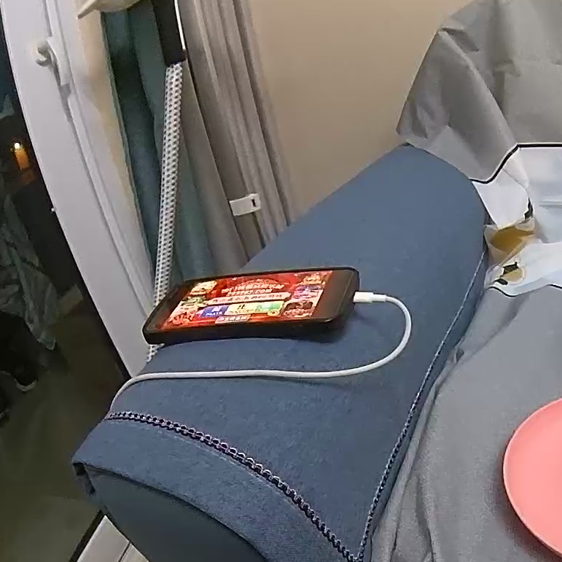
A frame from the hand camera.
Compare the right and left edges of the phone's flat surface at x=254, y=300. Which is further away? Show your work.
Normal (right, down, forward): x=-0.20, y=-0.87, z=-0.45
Result: The left edge

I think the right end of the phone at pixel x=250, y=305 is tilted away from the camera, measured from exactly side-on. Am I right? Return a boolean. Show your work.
Ends: right x=360, y=296; left x=142, y=320
Axis, left to right (right, down, forward): x=0.95, y=-0.07, z=-0.30
Result: False

